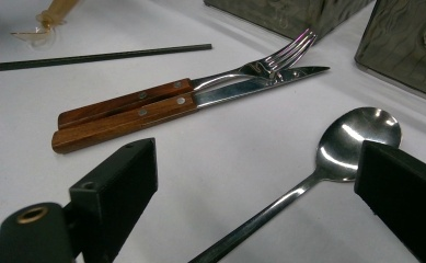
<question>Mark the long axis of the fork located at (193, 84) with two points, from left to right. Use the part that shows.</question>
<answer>(55, 121) and (319, 52)</answer>
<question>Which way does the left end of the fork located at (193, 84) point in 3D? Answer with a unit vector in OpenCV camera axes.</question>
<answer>[-0.95, 0.29, -0.12]</answer>
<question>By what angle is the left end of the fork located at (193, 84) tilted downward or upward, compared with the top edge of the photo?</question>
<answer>downward by 15 degrees</answer>
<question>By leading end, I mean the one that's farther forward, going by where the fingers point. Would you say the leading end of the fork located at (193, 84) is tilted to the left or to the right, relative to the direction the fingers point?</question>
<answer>to the right</answer>
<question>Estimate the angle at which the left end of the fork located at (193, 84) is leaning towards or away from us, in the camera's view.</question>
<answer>towards us by 7 degrees</answer>
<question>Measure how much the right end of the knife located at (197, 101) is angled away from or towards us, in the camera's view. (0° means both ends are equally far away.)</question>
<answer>away from us by 6 degrees</answer>
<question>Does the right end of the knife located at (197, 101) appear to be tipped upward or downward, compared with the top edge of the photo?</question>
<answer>upward</answer>
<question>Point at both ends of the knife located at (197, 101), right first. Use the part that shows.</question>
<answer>(328, 65) and (51, 143)</answer>
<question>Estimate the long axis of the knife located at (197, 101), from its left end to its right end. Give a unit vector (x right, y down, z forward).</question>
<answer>[0.95, -0.29, 0.10]</answer>
